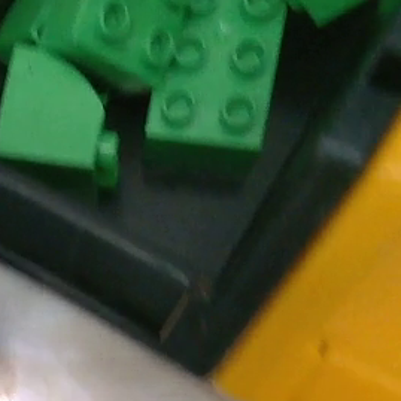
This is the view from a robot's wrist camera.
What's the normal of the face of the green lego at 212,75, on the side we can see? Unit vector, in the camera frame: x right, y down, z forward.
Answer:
[0.13, -0.31, -0.94]
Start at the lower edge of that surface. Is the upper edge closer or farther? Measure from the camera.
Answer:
Farther.
